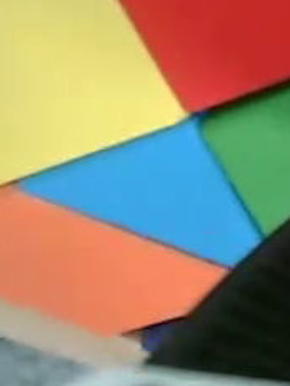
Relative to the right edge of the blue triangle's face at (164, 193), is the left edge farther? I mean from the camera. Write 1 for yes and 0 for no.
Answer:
1
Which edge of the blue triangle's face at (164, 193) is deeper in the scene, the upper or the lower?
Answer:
The lower edge.
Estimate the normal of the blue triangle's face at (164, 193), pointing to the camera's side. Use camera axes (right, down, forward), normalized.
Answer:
x=-0.42, y=0.52, z=-0.74
